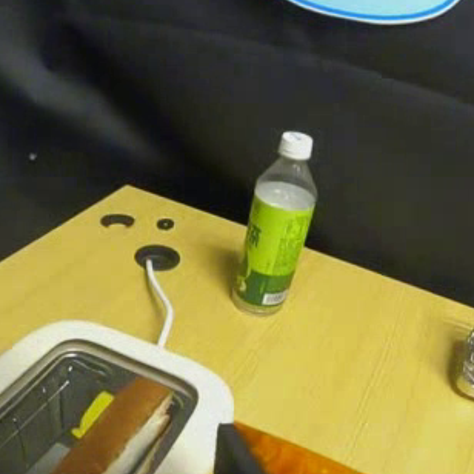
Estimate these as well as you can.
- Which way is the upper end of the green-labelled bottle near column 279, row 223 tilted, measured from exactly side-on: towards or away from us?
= Towards.
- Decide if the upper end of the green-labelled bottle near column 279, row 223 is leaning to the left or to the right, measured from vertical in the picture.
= Right.
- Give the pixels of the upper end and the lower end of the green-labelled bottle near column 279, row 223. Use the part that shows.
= column 296, row 132 and column 257, row 312
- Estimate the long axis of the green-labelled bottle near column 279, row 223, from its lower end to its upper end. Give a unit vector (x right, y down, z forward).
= x=0.15, y=-0.91, z=-0.38
